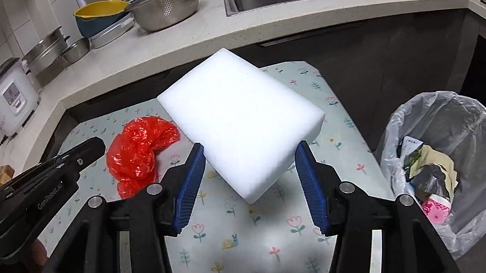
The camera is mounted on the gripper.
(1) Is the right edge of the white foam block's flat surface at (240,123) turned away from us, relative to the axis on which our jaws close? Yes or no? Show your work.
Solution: Normal (right, down, forward): (-0.17, -0.40, -0.90)
Line between the fingertips: (1.00, 0.01, -0.03)
Result: No.
